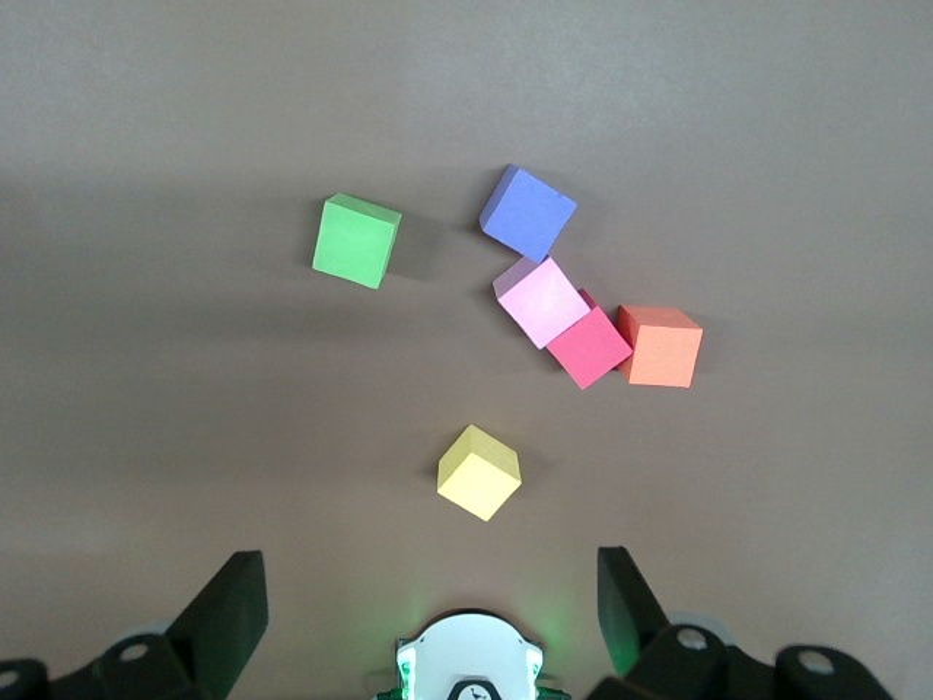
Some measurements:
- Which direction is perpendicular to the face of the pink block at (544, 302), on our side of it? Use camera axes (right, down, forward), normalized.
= [-0.02, 0.38, -0.92]
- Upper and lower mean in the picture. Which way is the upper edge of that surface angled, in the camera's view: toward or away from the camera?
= toward
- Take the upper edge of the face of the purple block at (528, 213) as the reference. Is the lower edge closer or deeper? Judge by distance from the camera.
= deeper
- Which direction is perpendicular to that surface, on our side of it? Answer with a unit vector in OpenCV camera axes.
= [-0.02, 0.44, -0.90]
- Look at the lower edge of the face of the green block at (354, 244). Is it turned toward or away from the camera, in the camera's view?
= away
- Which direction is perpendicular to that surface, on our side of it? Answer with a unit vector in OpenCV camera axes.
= [0.00, 0.40, -0.91]
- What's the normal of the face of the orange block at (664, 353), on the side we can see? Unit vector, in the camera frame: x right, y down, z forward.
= [0.00, 0.34, -0.94]
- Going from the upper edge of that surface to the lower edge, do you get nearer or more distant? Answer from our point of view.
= more distant
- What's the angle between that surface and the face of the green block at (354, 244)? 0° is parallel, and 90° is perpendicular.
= 4°
